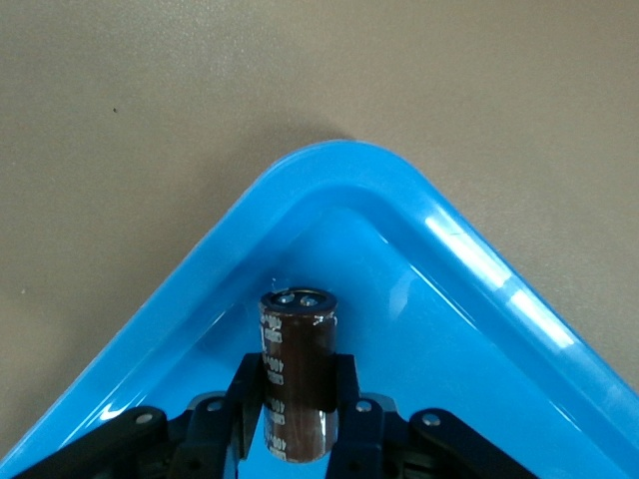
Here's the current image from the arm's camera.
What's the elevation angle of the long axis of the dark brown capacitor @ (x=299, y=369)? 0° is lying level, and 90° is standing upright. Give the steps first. Ends: upper (x=294, y=287); lower (x=306, y=462)
Axis, lower to upper (right, down, forward): x=-0.05, y=-0.98, z=-0.17
Up: x=-0.04, y=0.19, z=-0.98
Result: 1°
